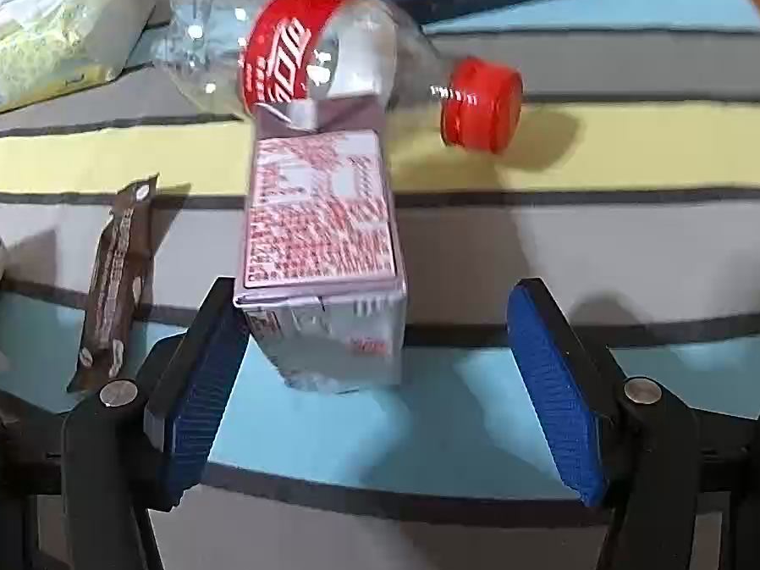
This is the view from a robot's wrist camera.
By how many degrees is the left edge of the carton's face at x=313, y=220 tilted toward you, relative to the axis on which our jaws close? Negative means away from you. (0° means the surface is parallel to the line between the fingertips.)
-5
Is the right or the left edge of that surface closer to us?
the right edge
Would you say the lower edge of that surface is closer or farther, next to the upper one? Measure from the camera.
closer
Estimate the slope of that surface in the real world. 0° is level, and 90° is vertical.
6°
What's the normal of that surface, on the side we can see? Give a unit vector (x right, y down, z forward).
(-0.07, -0.48, -0.88)
